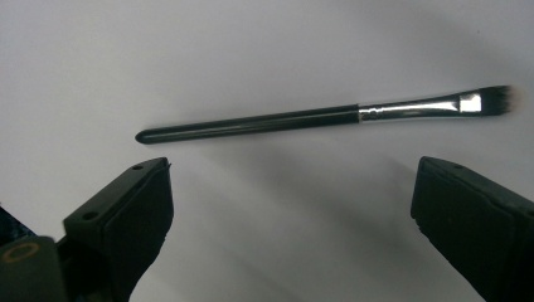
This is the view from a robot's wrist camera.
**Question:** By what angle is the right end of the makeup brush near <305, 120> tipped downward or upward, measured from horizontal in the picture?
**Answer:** Up by 6 degrees

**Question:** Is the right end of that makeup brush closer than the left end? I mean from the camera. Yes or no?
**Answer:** Yes

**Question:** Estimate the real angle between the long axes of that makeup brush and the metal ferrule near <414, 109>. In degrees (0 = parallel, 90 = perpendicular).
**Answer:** 1 degree

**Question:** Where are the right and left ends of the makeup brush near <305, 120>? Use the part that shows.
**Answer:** <514, 99> and <135, 137>

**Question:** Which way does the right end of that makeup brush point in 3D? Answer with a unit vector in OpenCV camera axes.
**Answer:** x=0.96, y=-0.07, z=-0.26

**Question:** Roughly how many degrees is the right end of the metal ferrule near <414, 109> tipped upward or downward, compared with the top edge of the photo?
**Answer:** Up by 5 degrees

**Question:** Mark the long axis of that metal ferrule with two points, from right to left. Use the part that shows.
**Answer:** <481, 103> and <359, 114>

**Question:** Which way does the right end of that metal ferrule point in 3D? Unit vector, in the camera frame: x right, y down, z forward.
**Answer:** x=0.96, y=-0.06, z=-0.26

